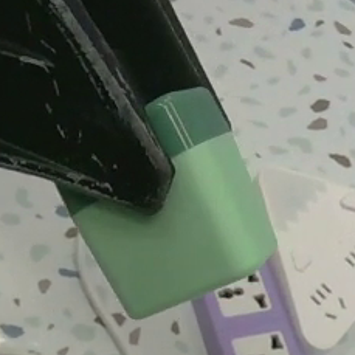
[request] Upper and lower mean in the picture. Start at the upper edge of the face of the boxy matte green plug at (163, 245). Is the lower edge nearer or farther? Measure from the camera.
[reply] farther
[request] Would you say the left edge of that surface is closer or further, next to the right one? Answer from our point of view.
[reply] further
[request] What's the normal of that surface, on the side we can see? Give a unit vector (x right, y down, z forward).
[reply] x=-0.34, y=0.21, z=-0.92
